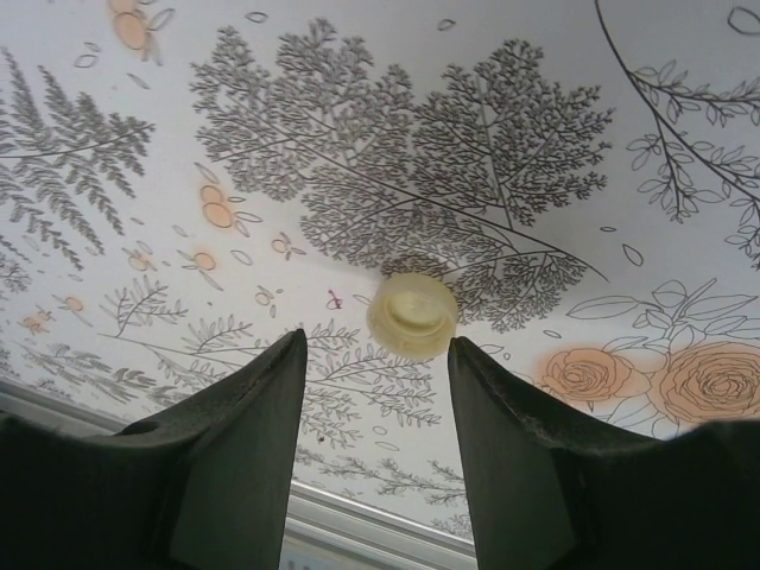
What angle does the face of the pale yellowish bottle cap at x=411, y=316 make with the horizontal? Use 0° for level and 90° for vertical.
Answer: 27 degrees
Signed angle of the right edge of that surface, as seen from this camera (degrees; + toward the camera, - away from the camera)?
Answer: 6
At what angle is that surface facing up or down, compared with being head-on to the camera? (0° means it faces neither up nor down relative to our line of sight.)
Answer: 14 degrees down
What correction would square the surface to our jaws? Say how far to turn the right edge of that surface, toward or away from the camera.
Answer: turn it 9 degrees away from the camera
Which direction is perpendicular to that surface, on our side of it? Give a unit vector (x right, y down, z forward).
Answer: x=-0.16, y=0.17, z=-0.97
